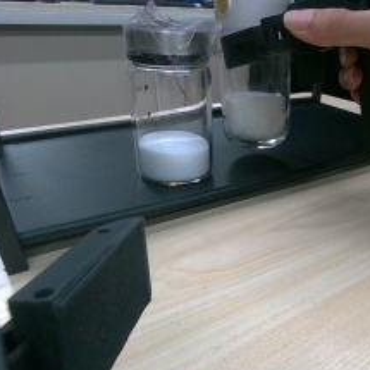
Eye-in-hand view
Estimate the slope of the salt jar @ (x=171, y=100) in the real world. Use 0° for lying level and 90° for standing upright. 88 degrees.
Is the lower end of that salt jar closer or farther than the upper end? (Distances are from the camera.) Farther.
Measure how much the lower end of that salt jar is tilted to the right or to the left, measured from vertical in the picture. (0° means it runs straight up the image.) Right by 3 degrees.
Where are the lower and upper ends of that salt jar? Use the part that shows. (x=175, y=184) and (x=166, y=5)
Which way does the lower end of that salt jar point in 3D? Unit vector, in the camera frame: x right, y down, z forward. (0.03, 0.91, 0.41)
